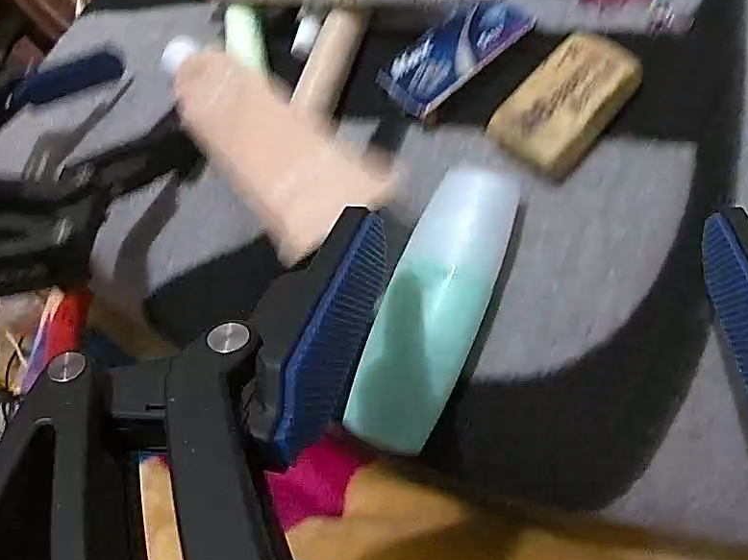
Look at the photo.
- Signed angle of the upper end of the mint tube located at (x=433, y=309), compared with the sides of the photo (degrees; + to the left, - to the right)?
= -20
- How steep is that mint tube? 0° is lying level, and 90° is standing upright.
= 3 degrees
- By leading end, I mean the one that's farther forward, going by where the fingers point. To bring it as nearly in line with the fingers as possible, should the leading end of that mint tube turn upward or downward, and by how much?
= turn it downward by 41 degrees
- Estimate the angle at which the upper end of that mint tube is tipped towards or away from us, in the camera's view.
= away from us by 8 degrees
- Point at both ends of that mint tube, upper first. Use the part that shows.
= (x=485, y=166) and (x=382, y=449)
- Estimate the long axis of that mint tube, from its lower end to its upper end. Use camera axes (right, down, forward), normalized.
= (0.37, -0.92, 0.14)
